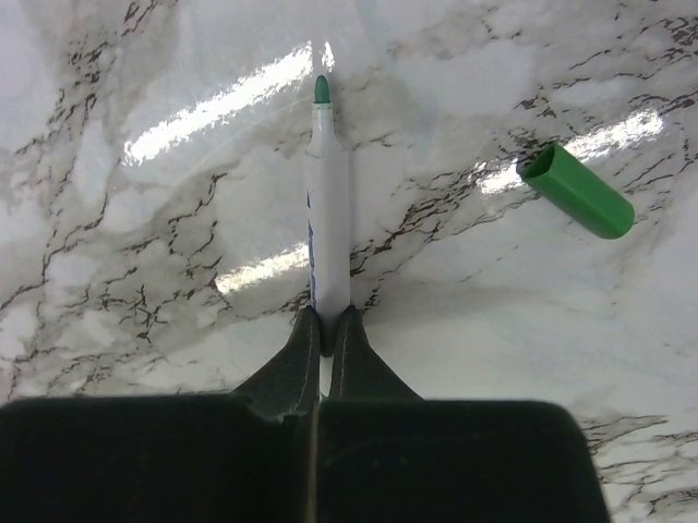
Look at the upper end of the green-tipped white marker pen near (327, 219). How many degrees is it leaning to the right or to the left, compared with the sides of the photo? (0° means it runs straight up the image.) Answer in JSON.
{"direction": "left", "degrees": 3}
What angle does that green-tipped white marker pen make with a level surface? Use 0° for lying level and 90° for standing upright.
2°
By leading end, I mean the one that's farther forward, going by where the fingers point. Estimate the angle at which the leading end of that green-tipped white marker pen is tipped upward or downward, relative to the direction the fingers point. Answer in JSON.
{"direction": "up", "degrees": 67}
